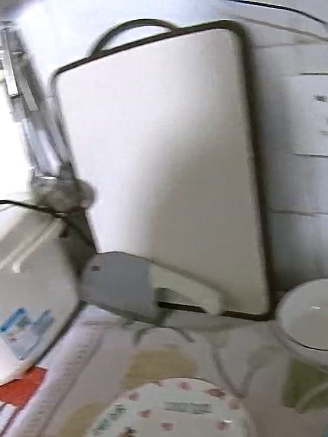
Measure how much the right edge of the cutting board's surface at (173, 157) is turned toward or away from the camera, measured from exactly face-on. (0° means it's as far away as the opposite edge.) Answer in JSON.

{"direction": "toward", "degrees": 35}

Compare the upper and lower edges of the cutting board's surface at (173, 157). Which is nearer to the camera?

Upper.

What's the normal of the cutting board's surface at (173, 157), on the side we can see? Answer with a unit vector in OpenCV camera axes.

[-0.55, 0.39, -0.74]

